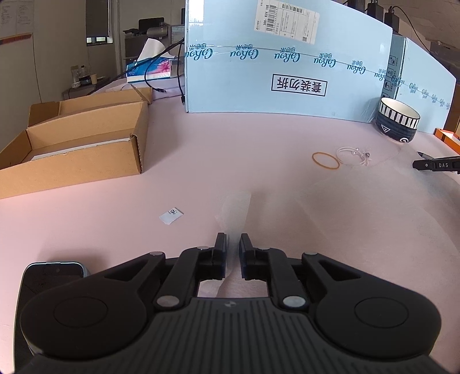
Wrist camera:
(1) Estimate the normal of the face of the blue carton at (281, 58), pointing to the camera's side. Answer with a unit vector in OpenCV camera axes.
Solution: (0.11, 0.62, -0.77)
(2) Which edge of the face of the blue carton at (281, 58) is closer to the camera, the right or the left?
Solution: Left.
